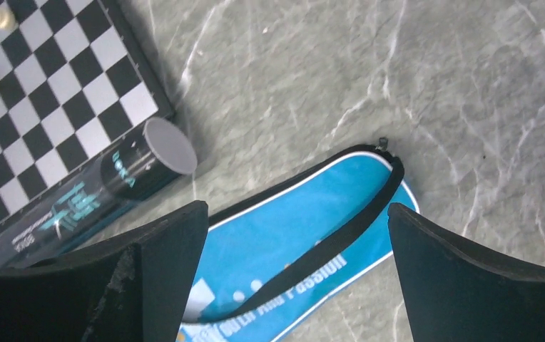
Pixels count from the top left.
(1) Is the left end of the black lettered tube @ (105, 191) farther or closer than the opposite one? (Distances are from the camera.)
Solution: farther
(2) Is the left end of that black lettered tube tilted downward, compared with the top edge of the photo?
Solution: yes
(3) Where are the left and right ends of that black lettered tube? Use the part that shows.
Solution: (1, 267) and (183, 134)
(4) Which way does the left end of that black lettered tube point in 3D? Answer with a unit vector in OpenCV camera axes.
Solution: x=-0.80, y=0.52, z=0.29
